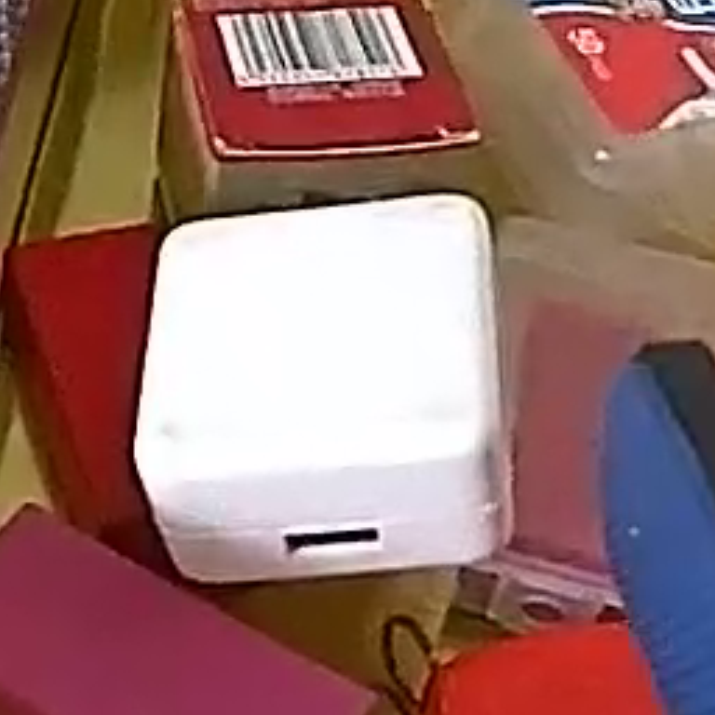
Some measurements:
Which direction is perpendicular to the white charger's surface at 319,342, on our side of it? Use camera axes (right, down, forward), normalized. x=-0.07, y=-0.61, z=-0.79
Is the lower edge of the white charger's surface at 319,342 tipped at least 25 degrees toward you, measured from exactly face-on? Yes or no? Yes.
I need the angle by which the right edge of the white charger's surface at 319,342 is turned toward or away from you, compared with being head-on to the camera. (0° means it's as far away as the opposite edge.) 6 degrees toward.
